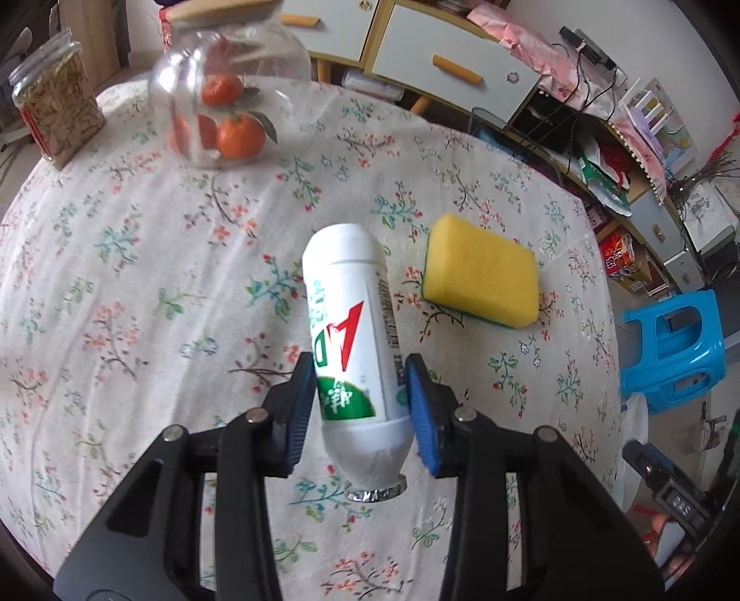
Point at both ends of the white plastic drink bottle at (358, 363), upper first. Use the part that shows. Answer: (340, 223) and (377, 500)
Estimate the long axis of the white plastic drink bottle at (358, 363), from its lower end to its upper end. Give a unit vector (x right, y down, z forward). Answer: [-0.14, -0.94, 0.31]
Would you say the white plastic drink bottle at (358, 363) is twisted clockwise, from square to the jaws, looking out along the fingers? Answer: No.
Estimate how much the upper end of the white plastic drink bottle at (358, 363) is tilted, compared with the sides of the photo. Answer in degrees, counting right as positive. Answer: -8
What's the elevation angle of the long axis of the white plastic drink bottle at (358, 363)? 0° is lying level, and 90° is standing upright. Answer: 1°.
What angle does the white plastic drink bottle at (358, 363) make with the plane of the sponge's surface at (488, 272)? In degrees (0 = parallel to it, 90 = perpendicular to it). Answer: 3°.
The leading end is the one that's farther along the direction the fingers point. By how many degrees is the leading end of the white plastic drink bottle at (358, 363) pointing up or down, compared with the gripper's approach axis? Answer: 54° up.
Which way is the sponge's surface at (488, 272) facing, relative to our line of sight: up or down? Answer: Up.
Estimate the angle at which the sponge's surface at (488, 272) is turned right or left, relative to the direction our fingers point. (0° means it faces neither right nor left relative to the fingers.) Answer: 14° right.
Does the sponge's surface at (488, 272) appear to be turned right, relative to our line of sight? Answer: Yes.
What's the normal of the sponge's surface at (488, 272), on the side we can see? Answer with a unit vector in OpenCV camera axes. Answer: [0.24, -0.28, -0.93]
